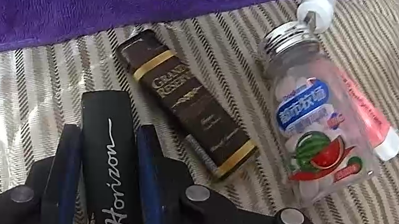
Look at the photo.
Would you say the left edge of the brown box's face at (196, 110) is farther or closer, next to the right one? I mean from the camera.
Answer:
closer
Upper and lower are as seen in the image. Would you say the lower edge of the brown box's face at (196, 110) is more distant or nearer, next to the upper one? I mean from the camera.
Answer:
nearer
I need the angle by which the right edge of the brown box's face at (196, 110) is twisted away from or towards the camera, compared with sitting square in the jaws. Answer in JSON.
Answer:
{"direction": "towards", "degrees": 1}
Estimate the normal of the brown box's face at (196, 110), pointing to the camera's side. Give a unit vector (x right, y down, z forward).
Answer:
x=0.25, y=-0.38, z=-0.89
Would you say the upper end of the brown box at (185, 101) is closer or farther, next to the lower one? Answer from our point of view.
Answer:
farther
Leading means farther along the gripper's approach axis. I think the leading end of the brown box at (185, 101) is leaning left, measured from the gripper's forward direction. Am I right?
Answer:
yes
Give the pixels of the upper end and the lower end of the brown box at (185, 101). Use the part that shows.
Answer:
(128, 36) and (241, 166)
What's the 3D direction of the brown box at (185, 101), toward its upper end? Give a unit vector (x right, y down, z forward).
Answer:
x=-0.65, y=-0.74, z=0.14
